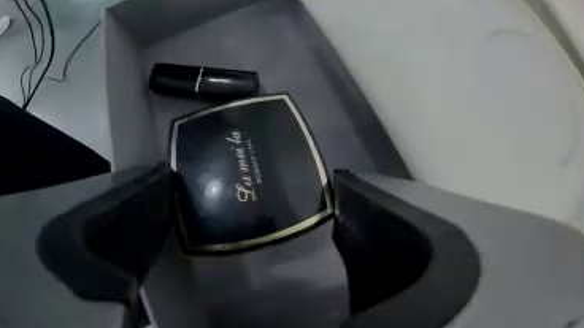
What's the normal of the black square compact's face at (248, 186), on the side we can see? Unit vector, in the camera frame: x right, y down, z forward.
[0.12, -0.11, -0.99]
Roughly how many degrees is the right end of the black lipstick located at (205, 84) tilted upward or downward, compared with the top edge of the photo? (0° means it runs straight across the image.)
5° downward.
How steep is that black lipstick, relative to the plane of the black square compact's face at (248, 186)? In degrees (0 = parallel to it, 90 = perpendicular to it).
2°.
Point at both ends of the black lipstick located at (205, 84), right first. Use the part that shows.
(259, 88) and (149, 79)
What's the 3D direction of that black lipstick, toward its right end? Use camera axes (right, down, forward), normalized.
[1.00, 0.06, 0.08]
